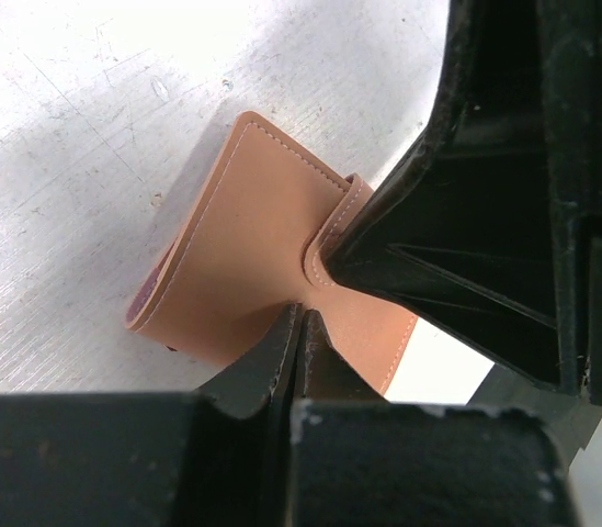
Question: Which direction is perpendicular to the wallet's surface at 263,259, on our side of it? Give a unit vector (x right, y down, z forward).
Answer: [0.49, 0.14, -0.86]

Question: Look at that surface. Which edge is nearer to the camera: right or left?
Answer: The left edge.

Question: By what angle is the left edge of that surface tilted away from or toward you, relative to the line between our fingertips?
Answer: 33° toward me.

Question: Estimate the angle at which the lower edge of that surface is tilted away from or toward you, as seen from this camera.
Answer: 8° away from me.

